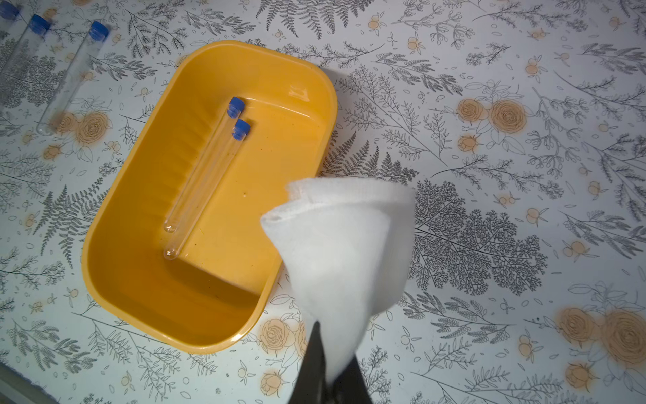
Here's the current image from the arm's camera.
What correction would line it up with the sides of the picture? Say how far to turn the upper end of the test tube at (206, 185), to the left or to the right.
turn it to the left by 28 degrees
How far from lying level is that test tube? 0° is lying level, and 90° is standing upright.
0 degrees
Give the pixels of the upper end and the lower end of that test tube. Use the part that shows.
(240, 118) and (167, 259)
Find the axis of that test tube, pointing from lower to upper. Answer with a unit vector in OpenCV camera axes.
x=0.40, y=-0.90, z=0.19
